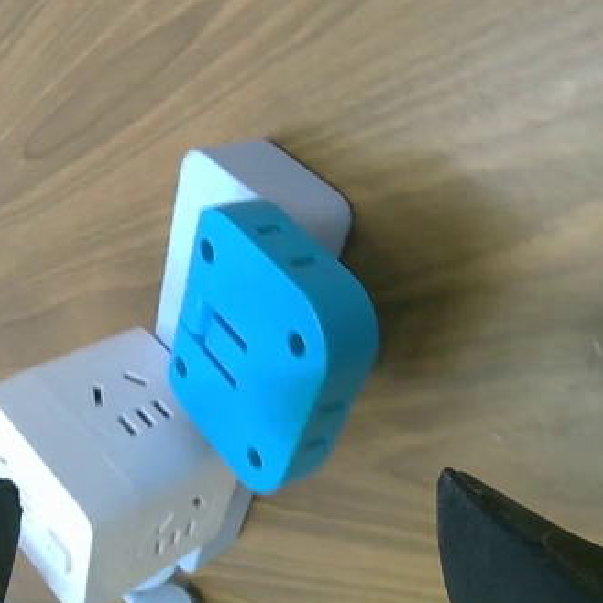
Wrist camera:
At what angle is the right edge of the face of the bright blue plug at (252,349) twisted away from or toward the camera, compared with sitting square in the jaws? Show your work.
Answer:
Normal (right, down, forward): x=-0.75, y=0.22, z=-0.63
Line between the fingertips: x=1.00, y=-0.01, z=0.06
Result: 52° toward.
